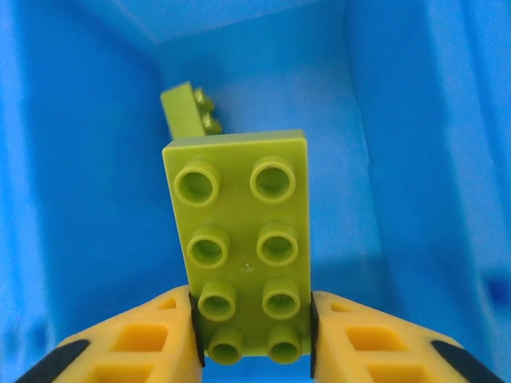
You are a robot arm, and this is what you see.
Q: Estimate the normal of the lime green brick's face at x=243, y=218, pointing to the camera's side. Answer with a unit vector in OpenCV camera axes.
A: x=-0.06, y=0.31, z=-0.95
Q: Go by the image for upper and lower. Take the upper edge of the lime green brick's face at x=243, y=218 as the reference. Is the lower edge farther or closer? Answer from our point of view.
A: farther
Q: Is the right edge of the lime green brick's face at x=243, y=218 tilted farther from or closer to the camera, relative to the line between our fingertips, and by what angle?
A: 3° closer
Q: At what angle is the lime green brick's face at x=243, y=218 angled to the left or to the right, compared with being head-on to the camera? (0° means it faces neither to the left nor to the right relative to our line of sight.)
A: 6° left
